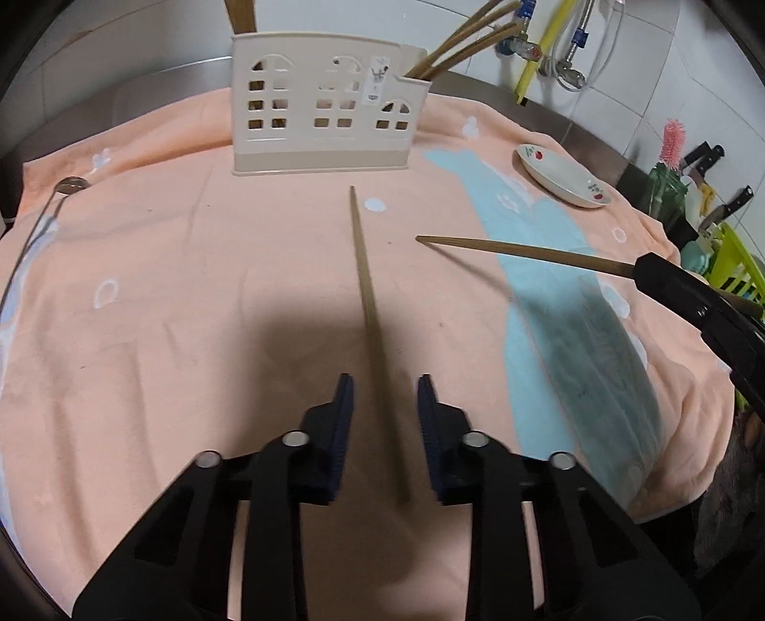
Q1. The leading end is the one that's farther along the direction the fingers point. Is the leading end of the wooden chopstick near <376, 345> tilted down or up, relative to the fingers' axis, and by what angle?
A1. 39° up

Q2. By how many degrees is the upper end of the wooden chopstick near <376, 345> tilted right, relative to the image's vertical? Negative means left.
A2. -10

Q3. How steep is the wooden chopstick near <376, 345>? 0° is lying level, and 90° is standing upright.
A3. 0°

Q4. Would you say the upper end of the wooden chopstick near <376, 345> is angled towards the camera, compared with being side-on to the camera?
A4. no

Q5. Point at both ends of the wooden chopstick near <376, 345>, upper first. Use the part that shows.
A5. <350, 186> and <404, 503>

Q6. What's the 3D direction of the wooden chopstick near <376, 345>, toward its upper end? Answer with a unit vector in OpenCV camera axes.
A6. [-0.16, -0.81, 0.57]

